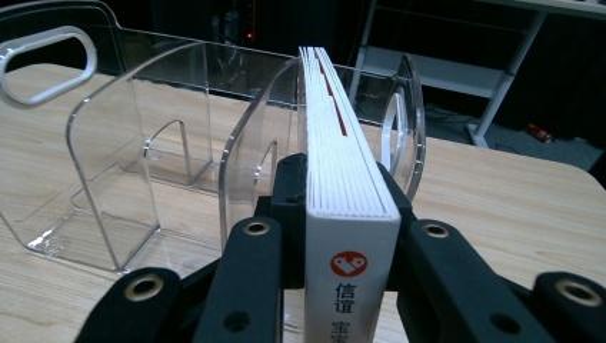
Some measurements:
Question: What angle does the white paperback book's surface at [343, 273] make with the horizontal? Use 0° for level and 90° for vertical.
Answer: 79°

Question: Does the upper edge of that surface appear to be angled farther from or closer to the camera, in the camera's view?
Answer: closer

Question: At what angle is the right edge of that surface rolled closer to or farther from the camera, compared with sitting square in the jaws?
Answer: 1° farther

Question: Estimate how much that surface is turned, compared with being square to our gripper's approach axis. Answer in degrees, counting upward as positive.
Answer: -9

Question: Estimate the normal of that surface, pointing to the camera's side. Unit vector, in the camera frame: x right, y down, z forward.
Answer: x=0.03, y=0.46, z=-0.89

